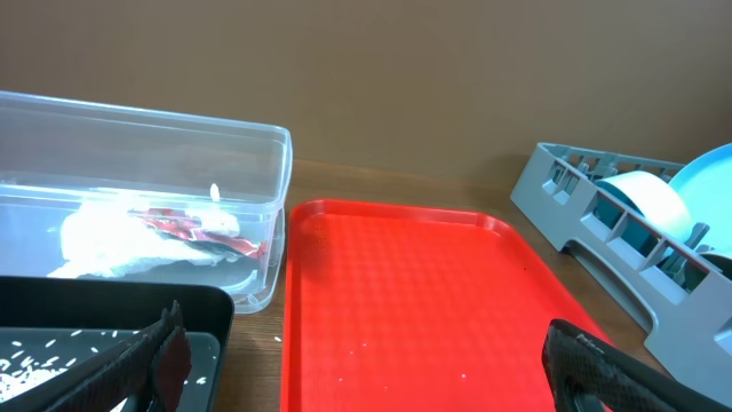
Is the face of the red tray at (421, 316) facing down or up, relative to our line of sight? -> Up.
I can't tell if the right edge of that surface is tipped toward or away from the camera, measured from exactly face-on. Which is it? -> Away.
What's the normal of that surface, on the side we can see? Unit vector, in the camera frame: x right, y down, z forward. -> x=0.18, y=-0.86, z=-0.48
